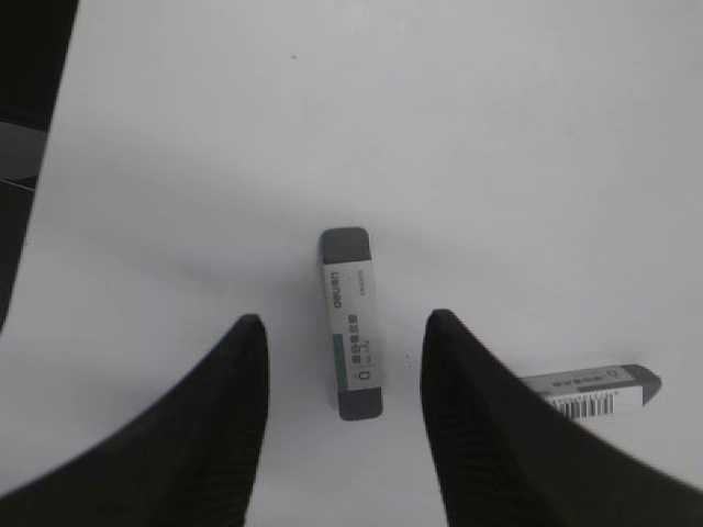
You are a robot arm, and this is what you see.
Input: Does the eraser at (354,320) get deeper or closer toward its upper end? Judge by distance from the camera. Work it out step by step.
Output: Ends: upper (343,227); lower (366,419)
Axis, lower to upper (right, down, forward): [-0.11, -0.97, -0.21]
Result: closer
